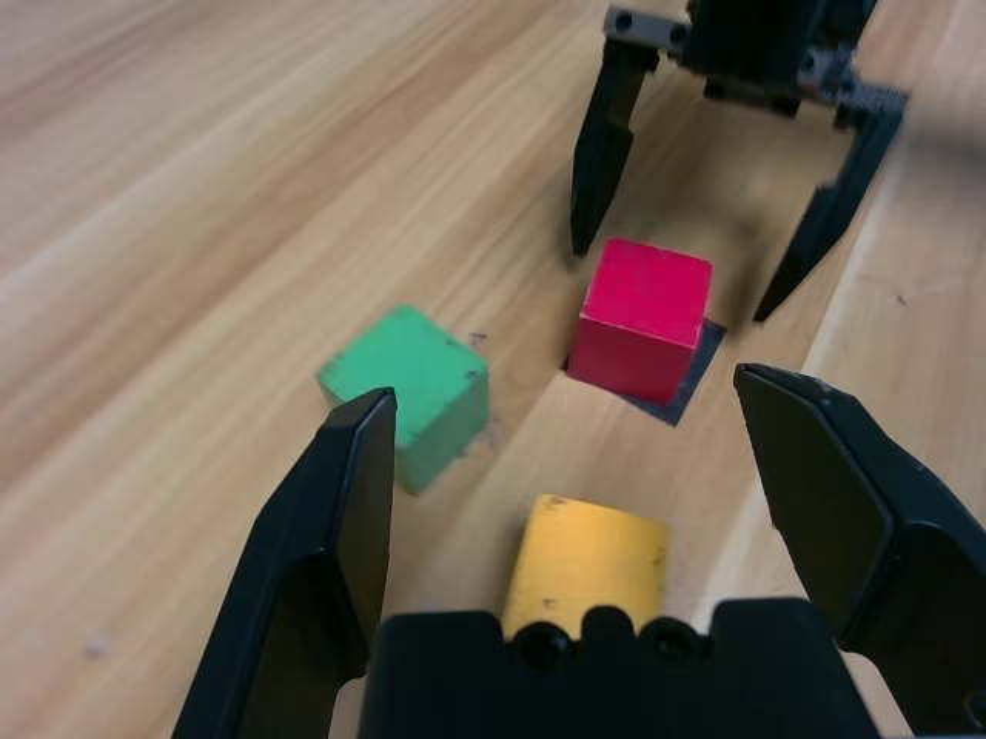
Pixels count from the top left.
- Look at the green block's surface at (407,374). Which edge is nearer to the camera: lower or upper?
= The lower edge
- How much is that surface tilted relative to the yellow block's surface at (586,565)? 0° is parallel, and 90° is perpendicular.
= 1 degree
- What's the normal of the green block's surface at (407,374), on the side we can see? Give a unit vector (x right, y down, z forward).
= [0.01, -0.53, -0.85]
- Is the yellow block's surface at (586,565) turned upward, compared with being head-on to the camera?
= Yes
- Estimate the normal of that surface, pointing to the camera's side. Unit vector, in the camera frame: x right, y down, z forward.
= [0.01, -0.54, -0.84]
